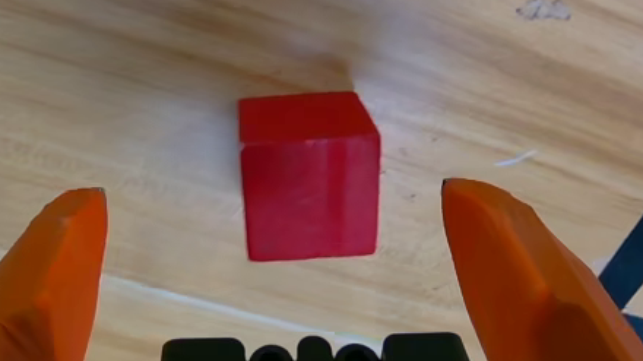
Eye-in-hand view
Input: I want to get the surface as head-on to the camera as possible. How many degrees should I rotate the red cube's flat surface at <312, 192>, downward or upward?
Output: turn it 28 deg up
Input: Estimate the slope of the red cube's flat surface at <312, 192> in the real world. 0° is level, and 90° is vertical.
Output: 2 deg
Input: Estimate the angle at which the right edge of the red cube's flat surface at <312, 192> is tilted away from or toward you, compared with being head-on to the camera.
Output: 10 deg away
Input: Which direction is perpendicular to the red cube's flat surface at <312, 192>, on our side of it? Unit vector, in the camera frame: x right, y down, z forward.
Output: [0.17, 0.45, -0.88]
